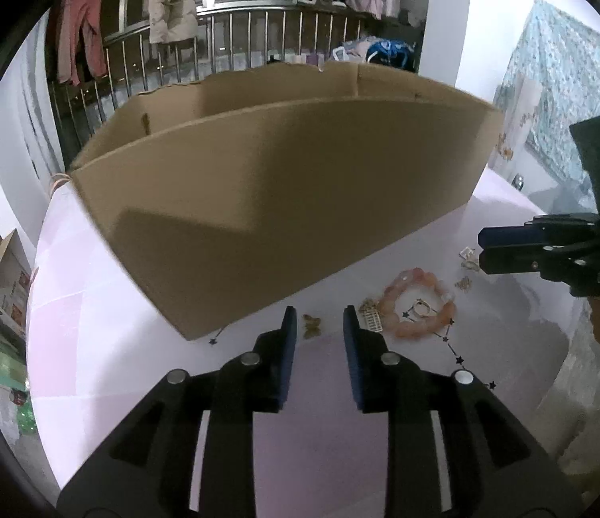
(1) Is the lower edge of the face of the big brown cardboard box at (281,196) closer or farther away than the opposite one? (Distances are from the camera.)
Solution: farther away
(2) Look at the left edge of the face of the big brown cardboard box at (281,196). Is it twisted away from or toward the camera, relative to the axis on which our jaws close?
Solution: toward the camera
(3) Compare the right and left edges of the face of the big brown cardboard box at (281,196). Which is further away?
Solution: the right edge
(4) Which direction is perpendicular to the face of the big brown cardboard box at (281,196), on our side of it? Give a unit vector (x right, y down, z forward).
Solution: x=0.48, y=0.69, z=-0.54
